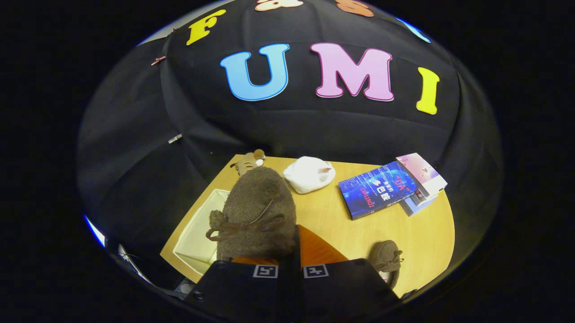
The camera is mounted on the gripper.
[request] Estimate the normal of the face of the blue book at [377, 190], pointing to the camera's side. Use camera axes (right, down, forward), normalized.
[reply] [-0.38, -0.71, -0.59]
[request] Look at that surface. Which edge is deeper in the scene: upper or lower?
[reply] The upper edge
